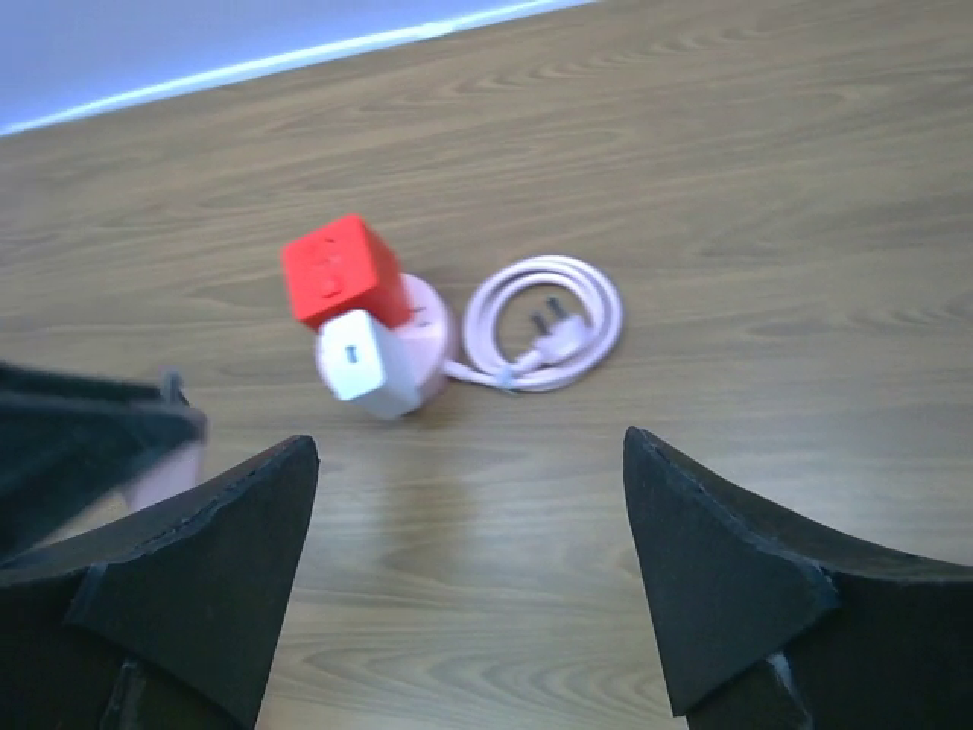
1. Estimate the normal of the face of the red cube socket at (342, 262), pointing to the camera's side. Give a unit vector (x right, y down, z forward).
x=-0.31, y=-0.28, z=-0.91
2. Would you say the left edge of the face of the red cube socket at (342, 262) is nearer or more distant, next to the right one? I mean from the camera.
more distant
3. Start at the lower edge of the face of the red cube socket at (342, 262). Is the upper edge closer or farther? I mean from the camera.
farther
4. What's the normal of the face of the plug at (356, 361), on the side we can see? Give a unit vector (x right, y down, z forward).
x=-0.28, y=-0.28, z=-0.92
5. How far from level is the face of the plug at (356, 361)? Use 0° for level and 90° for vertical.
1 degree
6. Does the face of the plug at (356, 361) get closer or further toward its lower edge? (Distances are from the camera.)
closer
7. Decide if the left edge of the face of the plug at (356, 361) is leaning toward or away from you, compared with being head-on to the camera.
away
